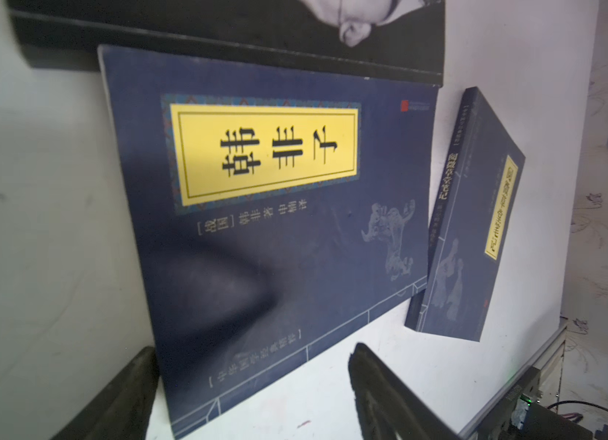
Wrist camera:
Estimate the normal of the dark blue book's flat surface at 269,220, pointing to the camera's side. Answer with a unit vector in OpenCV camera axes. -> (0.66, 0.15, -0.74)
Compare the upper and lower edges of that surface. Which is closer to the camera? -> The upper edge.
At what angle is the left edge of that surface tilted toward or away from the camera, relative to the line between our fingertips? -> 30 deg toward the camera.
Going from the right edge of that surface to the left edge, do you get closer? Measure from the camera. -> Yes.
